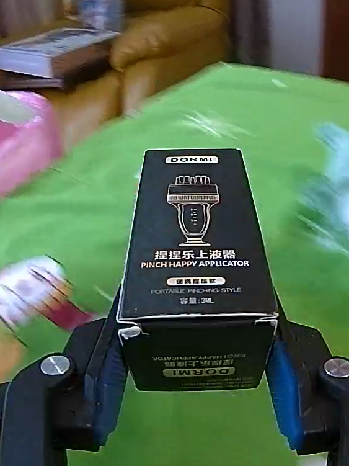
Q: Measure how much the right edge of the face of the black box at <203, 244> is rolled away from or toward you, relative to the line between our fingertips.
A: 0 degrees
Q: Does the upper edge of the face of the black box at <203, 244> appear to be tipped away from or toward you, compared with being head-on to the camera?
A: Away
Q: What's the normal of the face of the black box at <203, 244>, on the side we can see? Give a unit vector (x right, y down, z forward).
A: (-0.03, -0.70, -0.72)
